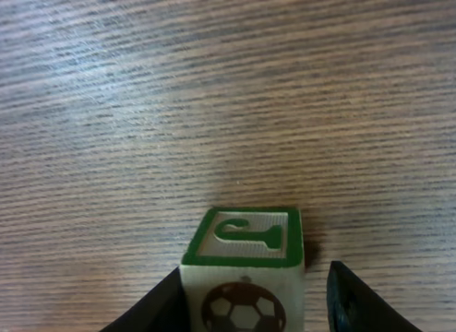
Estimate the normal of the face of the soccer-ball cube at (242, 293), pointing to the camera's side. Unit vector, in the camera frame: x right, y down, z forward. x=-0.19, y=0.27, z=-0.95
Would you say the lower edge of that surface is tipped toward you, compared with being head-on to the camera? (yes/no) No
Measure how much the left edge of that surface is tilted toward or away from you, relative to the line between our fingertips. 4 degrees away
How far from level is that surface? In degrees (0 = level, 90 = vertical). 4 degrees
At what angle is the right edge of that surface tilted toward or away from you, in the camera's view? 10 degrees toward
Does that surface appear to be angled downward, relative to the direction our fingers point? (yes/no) No
